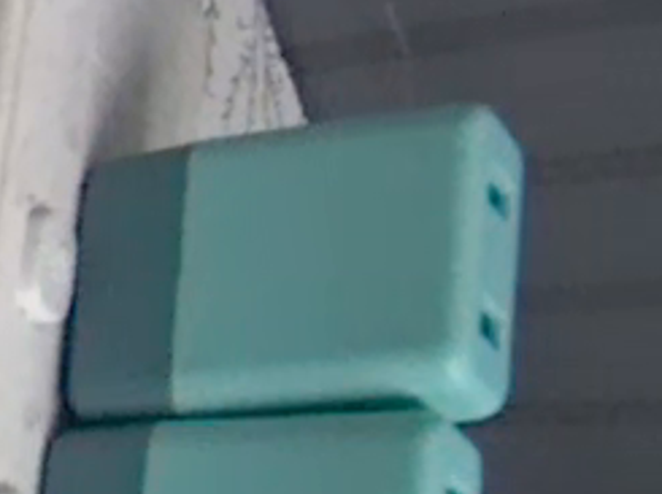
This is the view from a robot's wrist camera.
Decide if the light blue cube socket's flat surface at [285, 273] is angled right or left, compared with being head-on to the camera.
left

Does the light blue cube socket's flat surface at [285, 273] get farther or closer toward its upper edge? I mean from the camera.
farther

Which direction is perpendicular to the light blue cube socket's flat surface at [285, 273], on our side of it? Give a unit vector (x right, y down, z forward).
(-0.24, -0.28, -0.93)

